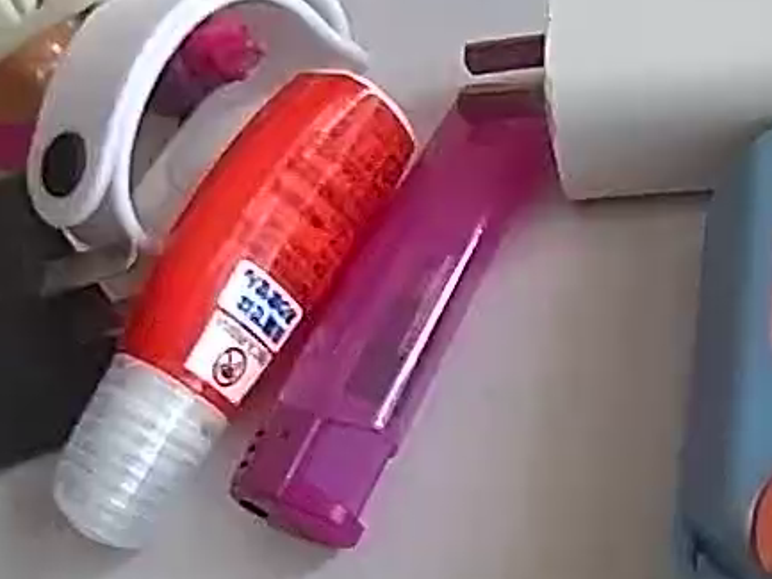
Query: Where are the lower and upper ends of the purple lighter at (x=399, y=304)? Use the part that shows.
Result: (x=281, y=530) and (x=527, y=83)
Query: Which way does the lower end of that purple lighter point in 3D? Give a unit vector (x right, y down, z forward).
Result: (-0.43, 0.77, -0.46)
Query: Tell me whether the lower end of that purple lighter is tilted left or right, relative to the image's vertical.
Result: left
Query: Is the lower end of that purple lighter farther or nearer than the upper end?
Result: nearer
